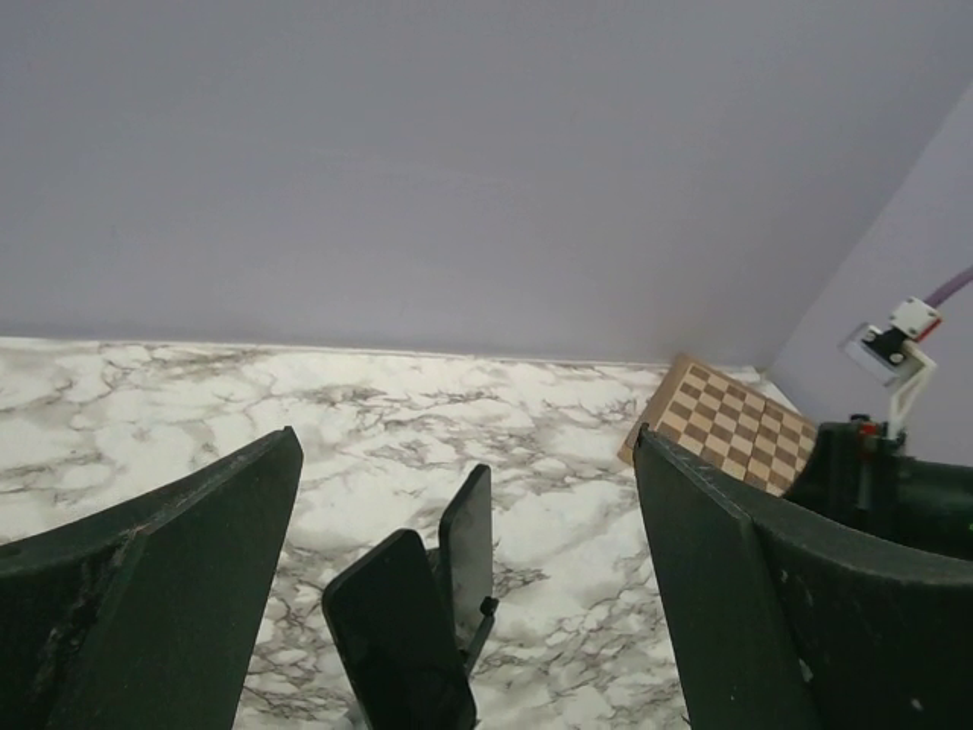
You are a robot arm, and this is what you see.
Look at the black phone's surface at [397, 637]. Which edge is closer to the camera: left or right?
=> The left edge
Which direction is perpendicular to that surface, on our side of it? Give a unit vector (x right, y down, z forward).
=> x=0.77, y=-0.03, z=-0.63
